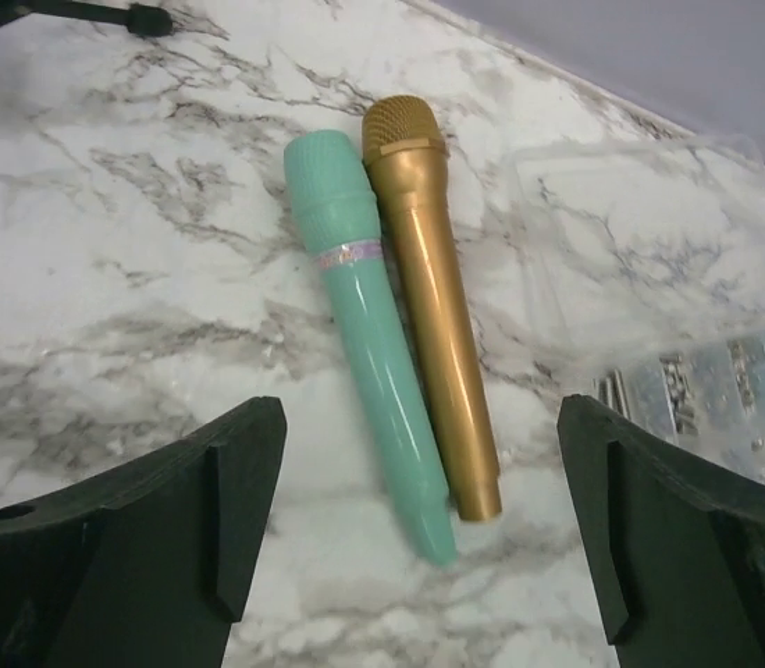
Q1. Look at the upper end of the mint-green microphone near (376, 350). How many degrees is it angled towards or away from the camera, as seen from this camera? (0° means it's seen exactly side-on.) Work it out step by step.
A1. Ends: upper (308, 133); lower (444, 564)
Axis, lower to upper (right, down, forward): (-0.30, -0.95, 0.00)
Result: 1 degree towards

